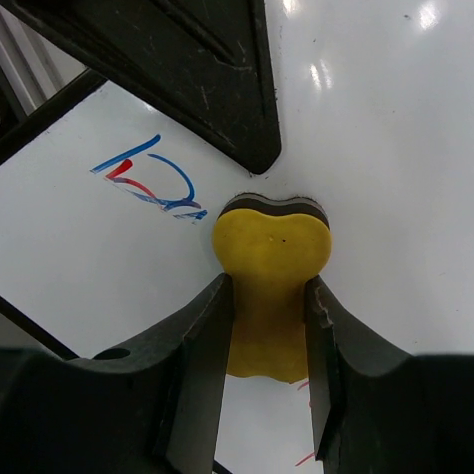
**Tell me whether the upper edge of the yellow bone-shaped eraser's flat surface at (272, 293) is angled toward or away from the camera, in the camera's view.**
toward

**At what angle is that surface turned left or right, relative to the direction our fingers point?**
left by 1°

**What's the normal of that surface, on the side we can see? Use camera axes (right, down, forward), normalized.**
(-0.13, 0.36, -0.93)

